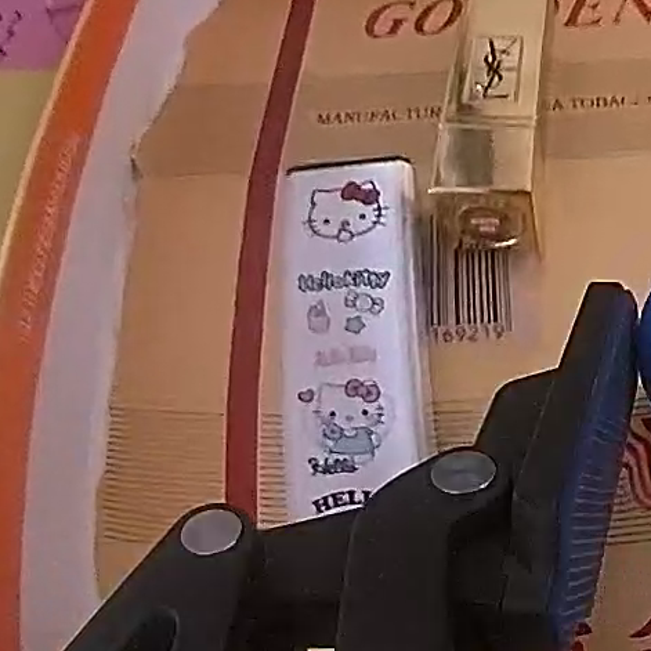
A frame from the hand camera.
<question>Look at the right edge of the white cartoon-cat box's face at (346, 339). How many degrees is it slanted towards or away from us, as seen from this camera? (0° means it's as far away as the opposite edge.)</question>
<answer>Towards us by 18°.</answer>
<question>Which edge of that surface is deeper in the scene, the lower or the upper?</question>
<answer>The upper edge.</answer>
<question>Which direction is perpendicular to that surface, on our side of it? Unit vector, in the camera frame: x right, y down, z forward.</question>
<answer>x=-0.31, y=-0.36, z=-0.88</answer>
